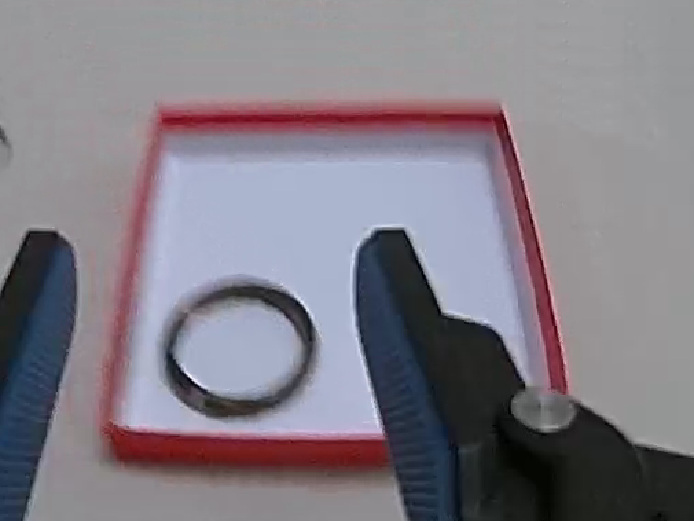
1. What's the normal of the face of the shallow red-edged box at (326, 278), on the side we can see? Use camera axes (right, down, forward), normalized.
[0.05, -0.59, -0.81]
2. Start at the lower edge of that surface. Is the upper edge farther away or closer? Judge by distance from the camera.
Farther away.
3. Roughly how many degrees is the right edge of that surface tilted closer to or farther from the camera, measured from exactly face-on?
2° farther.
